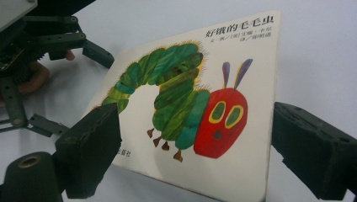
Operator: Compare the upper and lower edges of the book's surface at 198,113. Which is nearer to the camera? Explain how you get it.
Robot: Normal (right, down, forward): x=-0.51, y=-0.47, z=-0.72
Result: Lower
